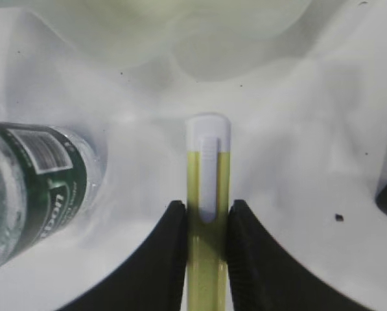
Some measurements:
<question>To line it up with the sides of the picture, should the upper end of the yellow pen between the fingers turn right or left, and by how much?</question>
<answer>turn it left by 1 degree</answer>
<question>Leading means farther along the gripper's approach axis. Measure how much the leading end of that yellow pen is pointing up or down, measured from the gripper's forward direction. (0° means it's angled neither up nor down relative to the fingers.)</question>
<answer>up by 64 degrees</answer>
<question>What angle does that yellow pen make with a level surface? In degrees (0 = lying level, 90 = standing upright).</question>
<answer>3 degrees</answer>
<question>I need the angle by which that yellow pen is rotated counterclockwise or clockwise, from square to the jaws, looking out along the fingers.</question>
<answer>clockwise by 2 degrees</answer>
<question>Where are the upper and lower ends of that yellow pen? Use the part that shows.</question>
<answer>x=210, y=113 and x=206, y=310</answer>
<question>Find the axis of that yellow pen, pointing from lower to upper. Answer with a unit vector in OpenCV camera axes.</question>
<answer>x=0.02, y=-1.00, z=-0.01</answer>
